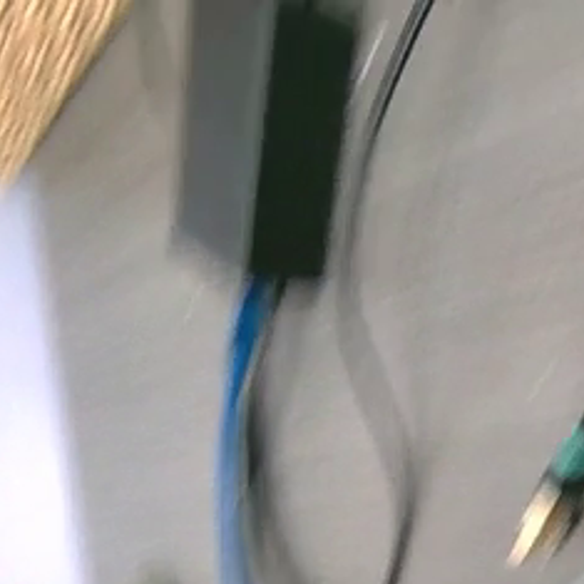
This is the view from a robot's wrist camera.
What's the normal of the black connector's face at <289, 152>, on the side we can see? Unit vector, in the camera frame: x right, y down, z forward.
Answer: [0.45, 0.31, -0.84]
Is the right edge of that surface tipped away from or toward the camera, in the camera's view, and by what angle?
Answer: 27° away from the camera
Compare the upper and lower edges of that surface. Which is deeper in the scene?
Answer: the lower edge
